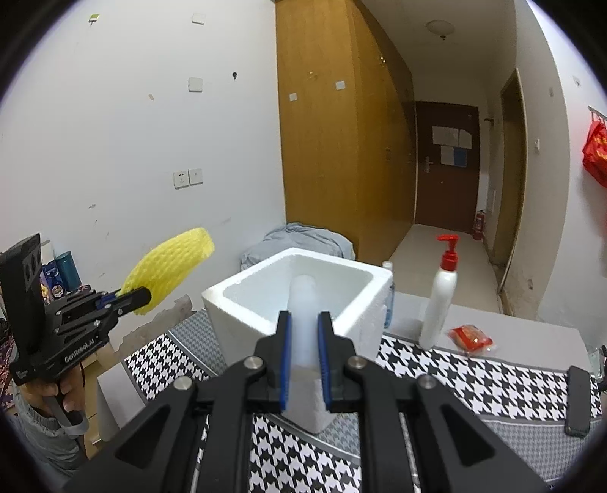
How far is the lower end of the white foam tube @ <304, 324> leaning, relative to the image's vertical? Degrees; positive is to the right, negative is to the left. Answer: 1
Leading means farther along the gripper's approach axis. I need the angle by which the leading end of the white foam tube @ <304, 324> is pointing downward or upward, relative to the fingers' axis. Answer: upward by 18°
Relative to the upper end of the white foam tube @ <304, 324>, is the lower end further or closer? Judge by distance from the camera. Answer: closer
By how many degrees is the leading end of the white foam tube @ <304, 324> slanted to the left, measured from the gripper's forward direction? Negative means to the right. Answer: 1
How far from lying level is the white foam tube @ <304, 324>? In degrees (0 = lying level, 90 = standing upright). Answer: 9°
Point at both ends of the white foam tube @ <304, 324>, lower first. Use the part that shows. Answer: <305, 372> and <303, 275>
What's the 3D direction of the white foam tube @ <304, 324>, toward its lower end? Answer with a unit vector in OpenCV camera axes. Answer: x=0.01, y=0.50, z=-0.86
